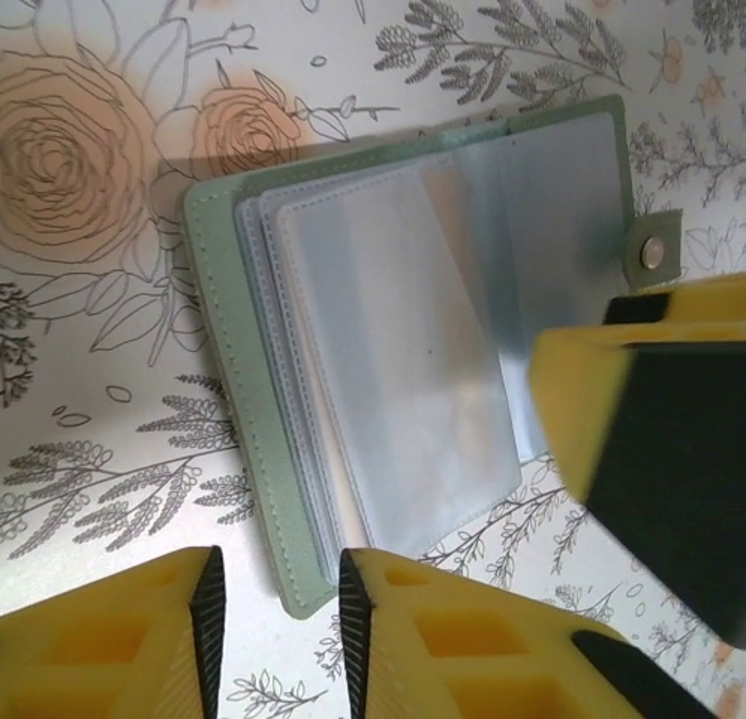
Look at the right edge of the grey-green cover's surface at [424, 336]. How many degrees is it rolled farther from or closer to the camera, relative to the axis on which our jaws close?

Farther by 36°.

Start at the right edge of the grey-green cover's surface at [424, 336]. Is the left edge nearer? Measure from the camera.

Yes.

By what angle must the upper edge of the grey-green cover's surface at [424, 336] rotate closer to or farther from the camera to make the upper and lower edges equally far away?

Turn it farther from the camera by 2°.

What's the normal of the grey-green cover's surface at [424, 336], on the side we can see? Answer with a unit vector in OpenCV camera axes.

[0.71, 0.05, -0.71]

